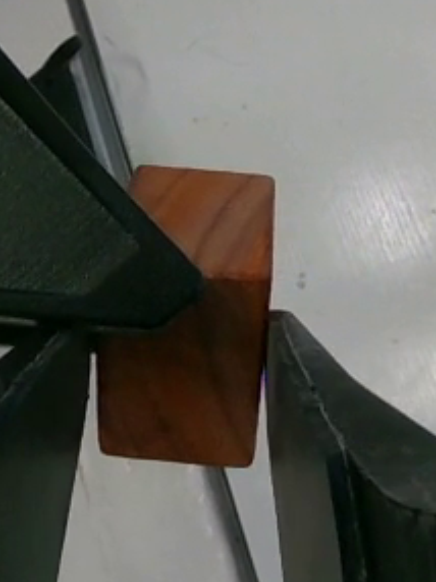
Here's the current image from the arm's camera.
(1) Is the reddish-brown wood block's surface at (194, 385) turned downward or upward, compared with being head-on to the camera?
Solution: Down
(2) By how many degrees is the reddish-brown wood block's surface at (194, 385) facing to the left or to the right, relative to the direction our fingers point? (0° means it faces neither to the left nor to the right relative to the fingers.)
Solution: Left by 2°
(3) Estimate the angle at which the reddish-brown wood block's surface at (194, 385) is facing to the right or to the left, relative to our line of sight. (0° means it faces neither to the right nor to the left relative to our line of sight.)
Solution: Left by 4°
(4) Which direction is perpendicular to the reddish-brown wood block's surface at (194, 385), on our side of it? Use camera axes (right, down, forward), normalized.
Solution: (-0.03, 0.51, -0.86)
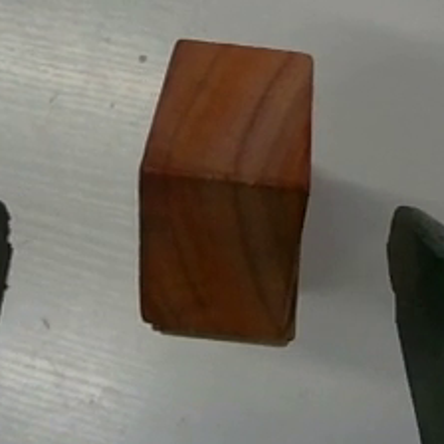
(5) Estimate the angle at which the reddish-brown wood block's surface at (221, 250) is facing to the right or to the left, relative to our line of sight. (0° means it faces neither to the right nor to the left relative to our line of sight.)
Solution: Left by 5°
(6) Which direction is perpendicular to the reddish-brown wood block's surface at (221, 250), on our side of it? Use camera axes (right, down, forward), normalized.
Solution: (-0.08, 0.44, -0.89)
